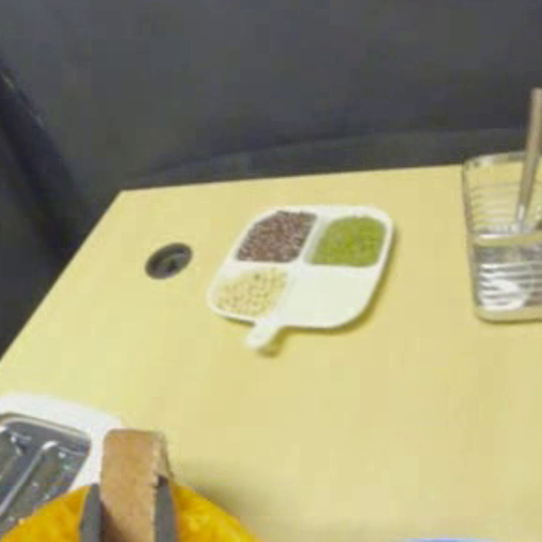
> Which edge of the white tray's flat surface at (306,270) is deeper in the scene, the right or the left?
Left.
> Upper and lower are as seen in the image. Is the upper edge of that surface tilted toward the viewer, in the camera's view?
No.
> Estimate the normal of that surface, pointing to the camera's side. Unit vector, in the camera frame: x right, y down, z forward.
x=-0.26, y=-0.68, z=-0.69
